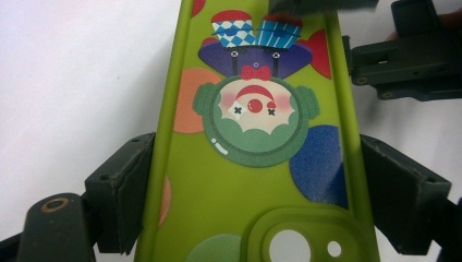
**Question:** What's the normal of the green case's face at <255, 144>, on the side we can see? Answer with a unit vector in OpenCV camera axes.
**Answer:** [-0.02, -0.34, -0.94]

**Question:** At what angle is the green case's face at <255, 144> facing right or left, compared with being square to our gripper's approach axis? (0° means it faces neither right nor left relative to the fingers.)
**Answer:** 2 deg left

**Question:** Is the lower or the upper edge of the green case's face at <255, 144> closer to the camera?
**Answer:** The lower edge

